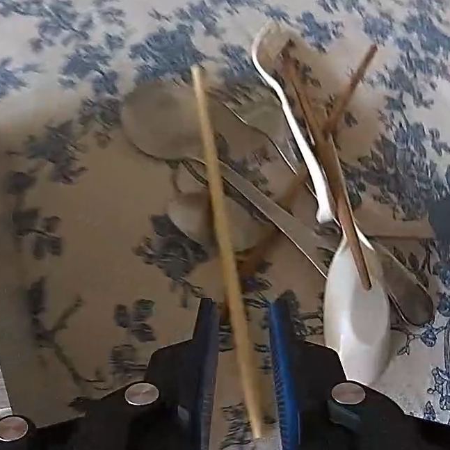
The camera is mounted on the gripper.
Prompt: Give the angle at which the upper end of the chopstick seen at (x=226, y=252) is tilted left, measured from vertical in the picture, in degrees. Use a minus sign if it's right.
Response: 10

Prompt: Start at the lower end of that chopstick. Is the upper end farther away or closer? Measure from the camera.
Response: farther away

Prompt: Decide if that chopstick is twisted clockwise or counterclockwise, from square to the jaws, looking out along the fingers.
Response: counterclockwise

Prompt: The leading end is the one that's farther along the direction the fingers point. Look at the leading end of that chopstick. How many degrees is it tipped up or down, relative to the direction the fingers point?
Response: up by 45 deg

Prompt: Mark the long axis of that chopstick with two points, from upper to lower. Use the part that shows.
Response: (x=196, y=65) and (x=259, y=439)

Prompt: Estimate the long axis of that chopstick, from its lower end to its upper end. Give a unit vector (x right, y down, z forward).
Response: (-0.15, -0.88, 0.45)

